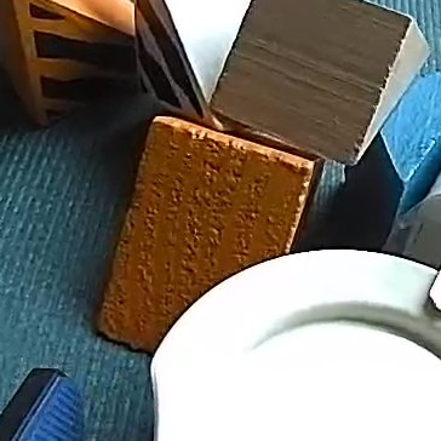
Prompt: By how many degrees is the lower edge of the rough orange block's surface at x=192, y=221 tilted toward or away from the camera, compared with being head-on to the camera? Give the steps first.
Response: Normal (right, down, forward): [-0.22, 0.12, -0.97]
Result: 7 degrees away from the camera

